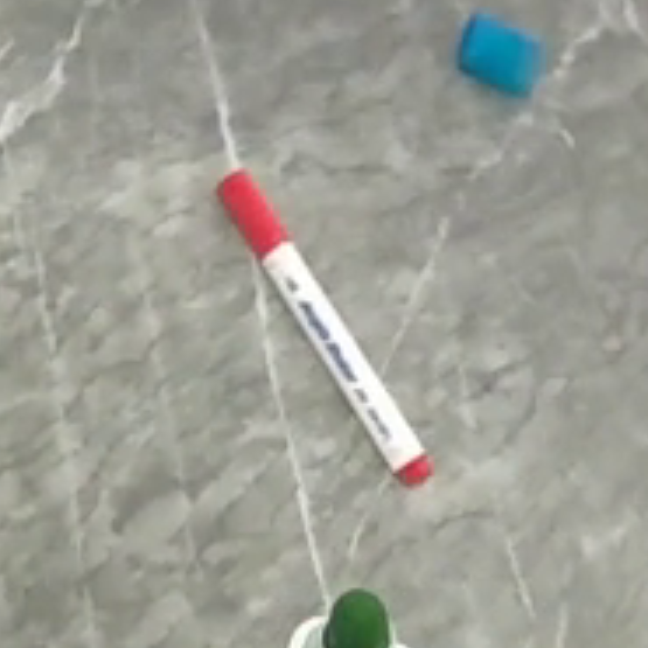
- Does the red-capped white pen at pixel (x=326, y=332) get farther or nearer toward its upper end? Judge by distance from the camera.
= Farther.
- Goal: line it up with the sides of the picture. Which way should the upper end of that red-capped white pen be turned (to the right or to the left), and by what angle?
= Turn it 33° to the right.
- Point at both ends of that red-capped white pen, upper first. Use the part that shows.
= (x=227, y=176) and (x=421, y=481)
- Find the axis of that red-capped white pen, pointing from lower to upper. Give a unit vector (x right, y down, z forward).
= [-0.53, -0.82, 0.24]
